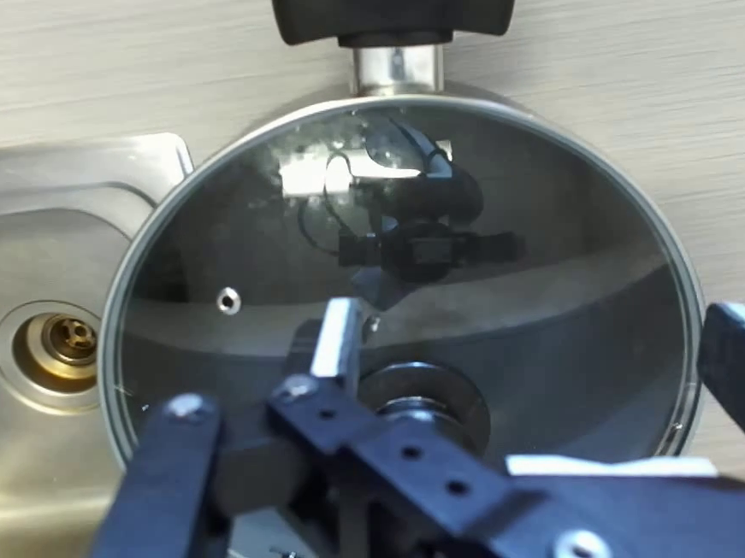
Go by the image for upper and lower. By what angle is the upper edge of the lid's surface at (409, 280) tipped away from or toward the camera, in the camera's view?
20° toward the camera
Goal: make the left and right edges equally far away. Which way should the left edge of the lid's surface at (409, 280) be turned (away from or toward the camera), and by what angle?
Turn it 4° away from the camera
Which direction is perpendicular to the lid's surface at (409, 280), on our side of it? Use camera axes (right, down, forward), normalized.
[0.01, 0.35, -0.94]
